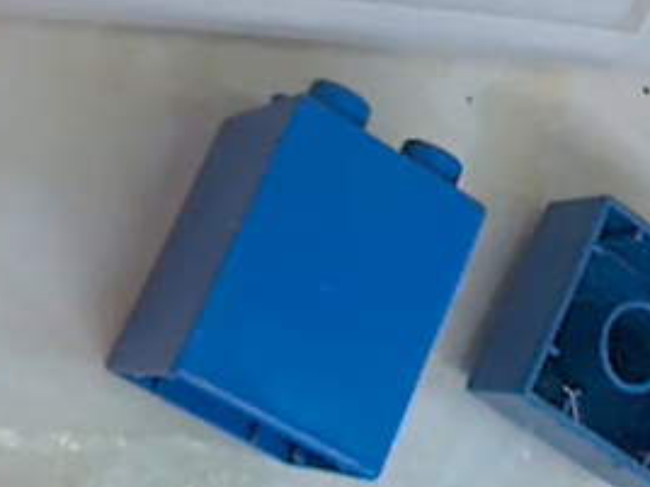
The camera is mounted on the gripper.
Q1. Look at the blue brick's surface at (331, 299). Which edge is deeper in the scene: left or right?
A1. The right edge.

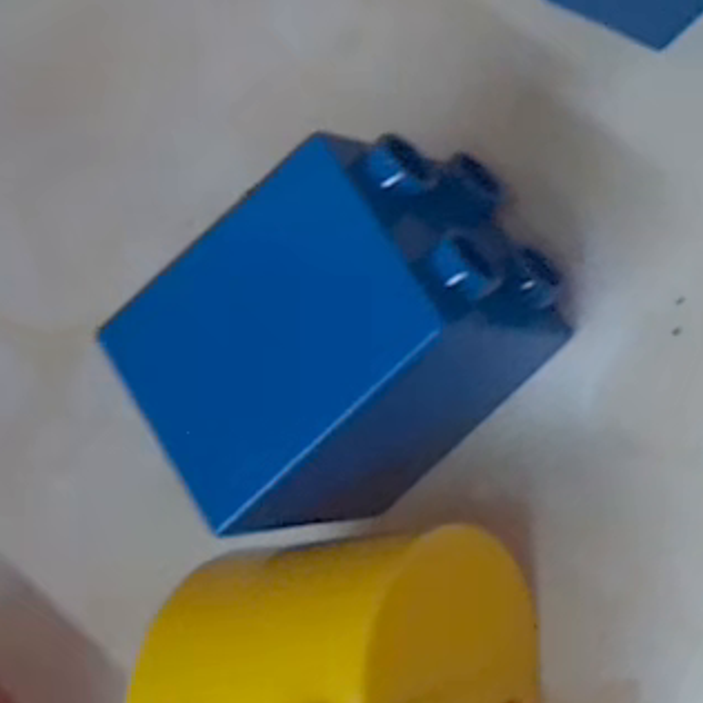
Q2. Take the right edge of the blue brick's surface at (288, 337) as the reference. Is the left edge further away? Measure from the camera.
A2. Yes.

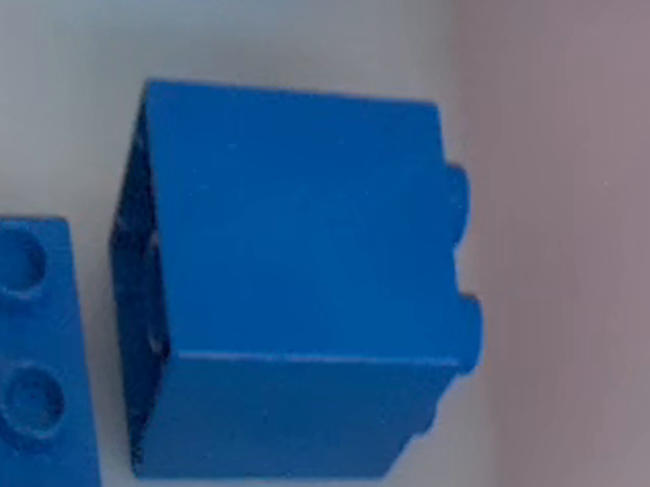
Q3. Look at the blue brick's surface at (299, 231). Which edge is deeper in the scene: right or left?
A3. The right edge.

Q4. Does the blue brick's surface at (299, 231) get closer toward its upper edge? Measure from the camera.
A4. No.

